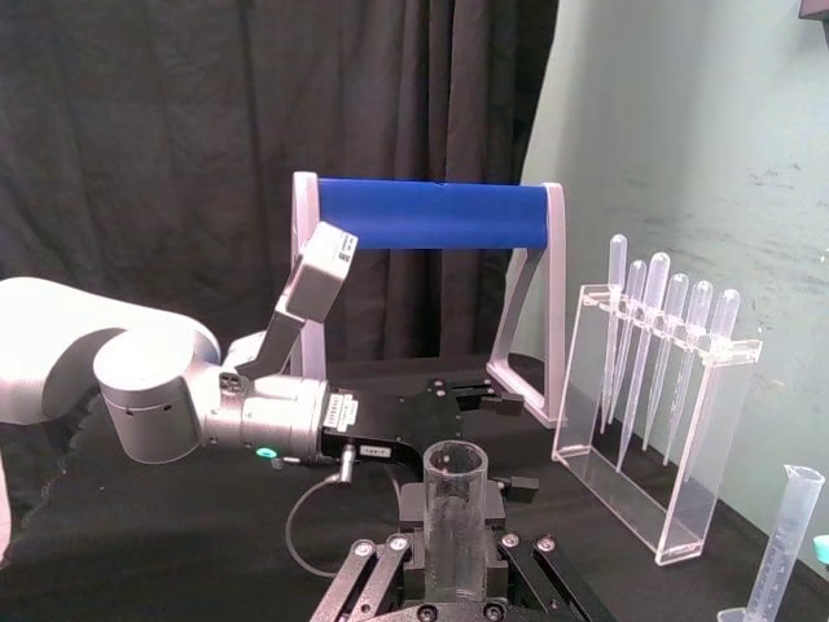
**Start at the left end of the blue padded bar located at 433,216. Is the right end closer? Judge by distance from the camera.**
No.

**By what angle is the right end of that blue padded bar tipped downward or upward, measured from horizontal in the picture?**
Downward by 3 degrees.

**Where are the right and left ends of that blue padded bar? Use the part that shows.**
548,222 and 318,211

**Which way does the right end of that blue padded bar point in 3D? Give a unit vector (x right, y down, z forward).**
(0.94, -0.02, 0.33)

